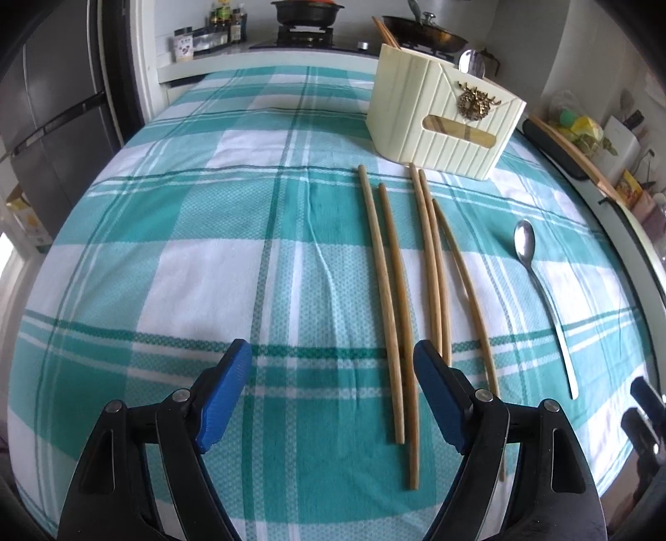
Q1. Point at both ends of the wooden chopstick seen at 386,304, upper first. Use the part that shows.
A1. 361,165 and 400,443

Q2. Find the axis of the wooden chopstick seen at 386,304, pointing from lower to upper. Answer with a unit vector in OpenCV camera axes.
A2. (-0.03, -0.83, 0.56)

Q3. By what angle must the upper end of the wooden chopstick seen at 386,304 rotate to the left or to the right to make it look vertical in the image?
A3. turn it to the right by 8°

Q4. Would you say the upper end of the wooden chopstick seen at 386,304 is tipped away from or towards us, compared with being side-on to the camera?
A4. away from us

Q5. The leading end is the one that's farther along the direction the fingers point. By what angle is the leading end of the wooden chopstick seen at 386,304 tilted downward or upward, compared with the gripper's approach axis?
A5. upward by 42°

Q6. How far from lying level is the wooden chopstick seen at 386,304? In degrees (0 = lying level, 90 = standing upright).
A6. 0°

